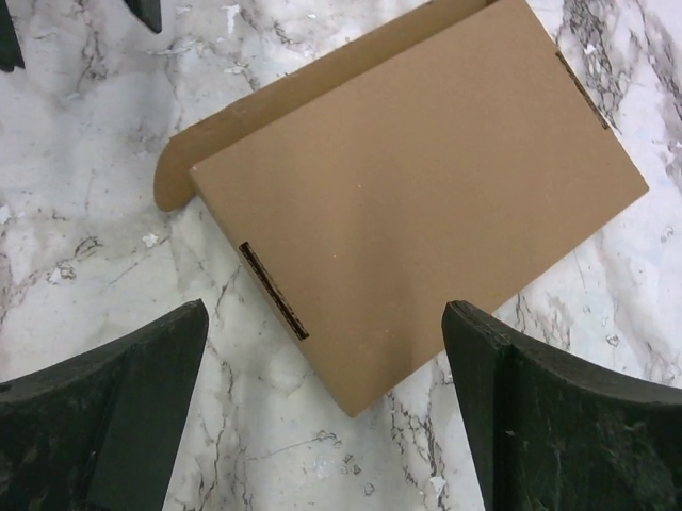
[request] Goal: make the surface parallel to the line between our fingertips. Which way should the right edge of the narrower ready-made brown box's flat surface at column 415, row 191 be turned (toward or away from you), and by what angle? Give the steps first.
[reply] Normal (right, down, forward): x=0.17, y=-0.12, z=-0.98
Line between the fingertips: x=1.00, y=-0.01, z=0.01
Result: turn it toward me by 9 degrees
